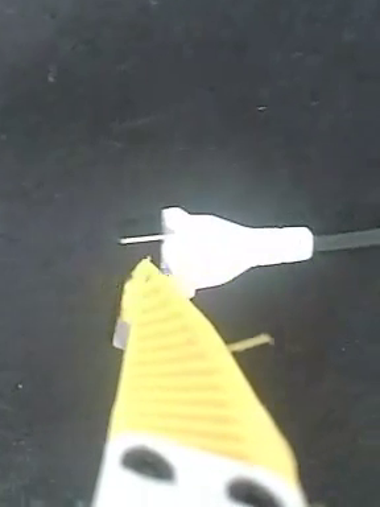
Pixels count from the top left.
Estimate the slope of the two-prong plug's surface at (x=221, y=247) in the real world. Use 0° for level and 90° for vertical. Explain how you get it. Normal (right, down, forward): x=0.36, y=0.33, z=-0.87
Up: x=0.34, y=0.37, z=-0.86
Result: 2 degrees
